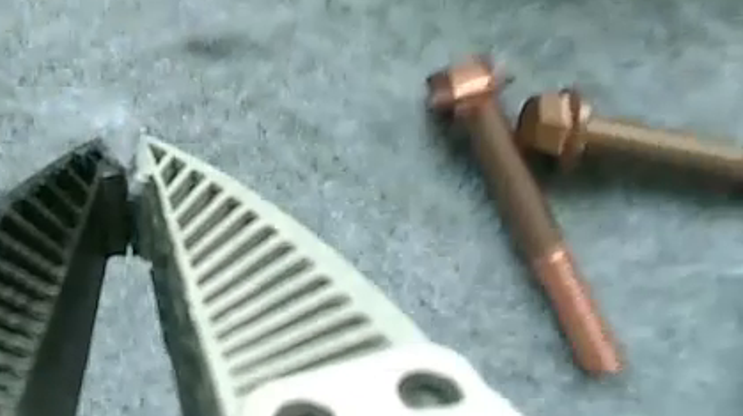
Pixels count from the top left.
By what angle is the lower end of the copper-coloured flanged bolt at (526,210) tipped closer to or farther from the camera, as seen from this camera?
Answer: Farther from the camera by 8°.
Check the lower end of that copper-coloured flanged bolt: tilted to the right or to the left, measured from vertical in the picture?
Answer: To the right.
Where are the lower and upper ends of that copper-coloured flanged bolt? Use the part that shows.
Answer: (604,375) and (457,65)
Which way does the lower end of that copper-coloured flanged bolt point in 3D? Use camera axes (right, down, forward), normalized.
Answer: (0.38, 0.92, 0.08)
